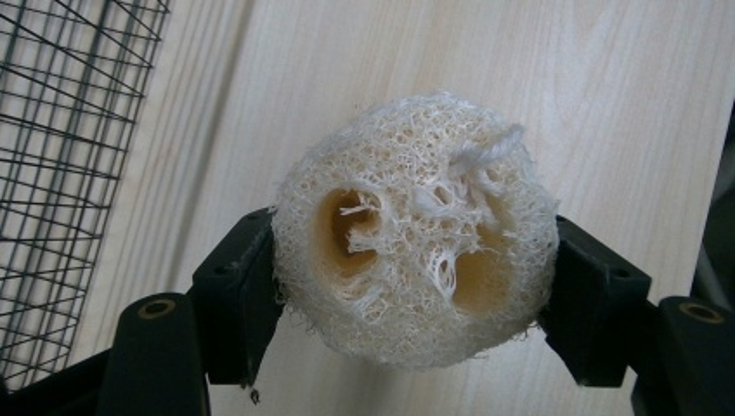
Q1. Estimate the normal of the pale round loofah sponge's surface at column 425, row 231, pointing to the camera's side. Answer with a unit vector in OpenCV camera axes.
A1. x=-0.05, y=0.04, z=-1.00

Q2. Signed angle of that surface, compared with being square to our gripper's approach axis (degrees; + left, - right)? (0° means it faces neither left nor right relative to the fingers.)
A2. 3

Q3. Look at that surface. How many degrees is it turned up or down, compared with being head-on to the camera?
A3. 6° down.

